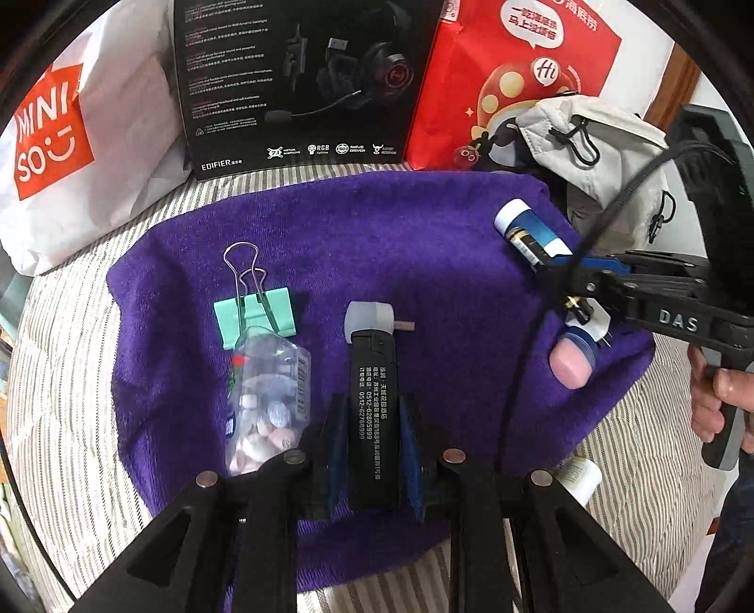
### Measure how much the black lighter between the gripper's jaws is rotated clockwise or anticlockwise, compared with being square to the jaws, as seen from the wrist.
0°

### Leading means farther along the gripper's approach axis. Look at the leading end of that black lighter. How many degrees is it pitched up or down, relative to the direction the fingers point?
46° up

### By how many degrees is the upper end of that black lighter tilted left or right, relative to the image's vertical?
0°

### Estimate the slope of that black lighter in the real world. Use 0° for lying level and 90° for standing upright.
1°

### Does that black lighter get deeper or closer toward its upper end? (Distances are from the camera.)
deeper

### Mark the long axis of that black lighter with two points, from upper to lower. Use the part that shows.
(372, 329) and (373, 510)

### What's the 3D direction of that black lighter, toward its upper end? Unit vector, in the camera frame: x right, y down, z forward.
[-0.01, -0.84, 0.54]

